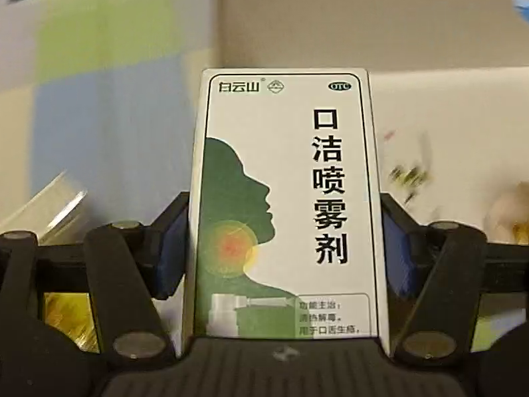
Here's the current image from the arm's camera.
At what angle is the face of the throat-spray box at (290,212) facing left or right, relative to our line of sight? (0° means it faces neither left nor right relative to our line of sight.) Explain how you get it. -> Normal (right, down, forward): (-0.07, -0.39, -0.92)
Result: Left by 2 degrees
